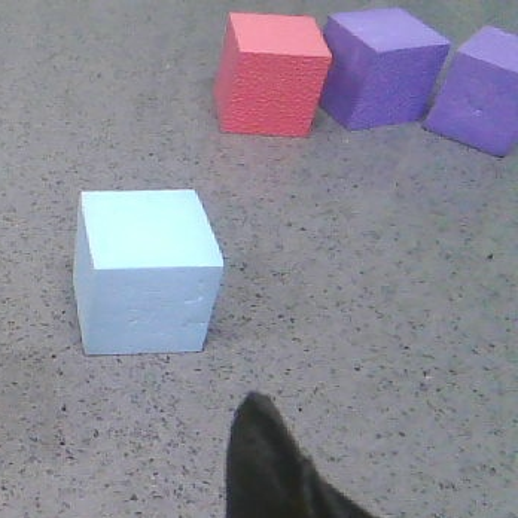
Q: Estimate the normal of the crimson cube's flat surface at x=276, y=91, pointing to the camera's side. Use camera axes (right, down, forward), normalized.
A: [0.11, 0.66, -0.74]
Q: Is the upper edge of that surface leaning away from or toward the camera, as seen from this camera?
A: Toward.
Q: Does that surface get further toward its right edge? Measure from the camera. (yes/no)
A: Yes.
